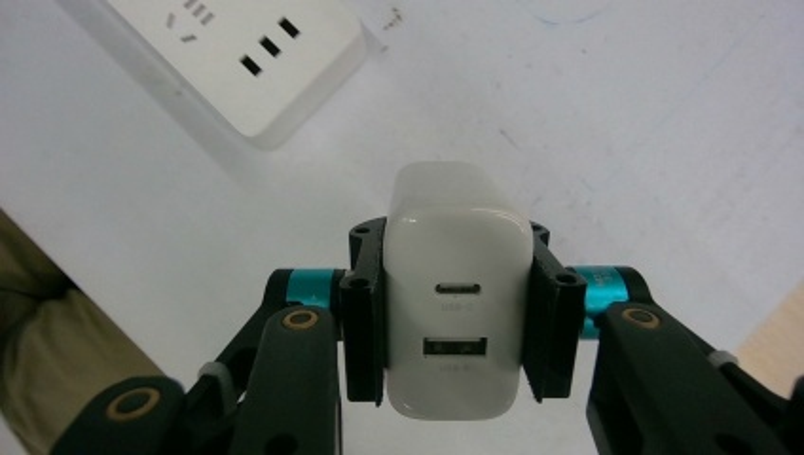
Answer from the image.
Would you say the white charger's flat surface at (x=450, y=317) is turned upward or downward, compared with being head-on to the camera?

down

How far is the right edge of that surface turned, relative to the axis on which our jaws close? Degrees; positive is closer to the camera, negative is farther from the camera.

0

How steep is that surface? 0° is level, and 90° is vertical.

19°

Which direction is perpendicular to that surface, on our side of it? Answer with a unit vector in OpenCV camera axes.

x=0.00, y=0.29, z=-0.96

